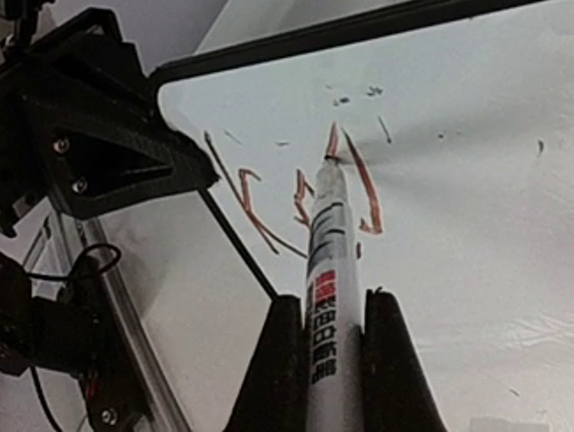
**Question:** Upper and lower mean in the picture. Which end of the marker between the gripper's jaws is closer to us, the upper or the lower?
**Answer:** the lower end

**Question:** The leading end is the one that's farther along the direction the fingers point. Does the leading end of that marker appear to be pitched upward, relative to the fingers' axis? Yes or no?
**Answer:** no

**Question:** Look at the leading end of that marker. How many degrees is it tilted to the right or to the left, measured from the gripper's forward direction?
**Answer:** 1° to the left

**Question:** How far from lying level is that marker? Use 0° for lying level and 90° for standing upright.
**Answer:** 30°

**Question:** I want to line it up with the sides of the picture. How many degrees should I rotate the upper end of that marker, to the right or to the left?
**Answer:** turn it 1° to the right

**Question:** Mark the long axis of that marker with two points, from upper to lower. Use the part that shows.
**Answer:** (331, 126) and (335, 431)

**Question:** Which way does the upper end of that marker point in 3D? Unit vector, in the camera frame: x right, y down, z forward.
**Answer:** x=0.07, y=-0.48, z=0.88

